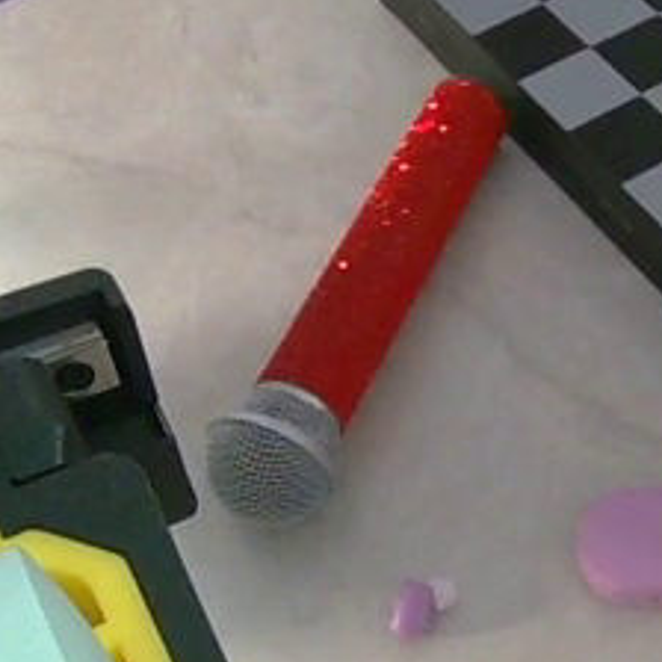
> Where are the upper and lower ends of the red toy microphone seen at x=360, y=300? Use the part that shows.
x=481, y=84 and x=240, y=515
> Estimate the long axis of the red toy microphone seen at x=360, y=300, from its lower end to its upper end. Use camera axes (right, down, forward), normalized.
(0.41, -0.73, 0.55)
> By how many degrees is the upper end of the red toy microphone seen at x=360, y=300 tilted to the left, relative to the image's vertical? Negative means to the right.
-29
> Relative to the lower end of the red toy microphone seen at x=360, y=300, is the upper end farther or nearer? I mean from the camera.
farther
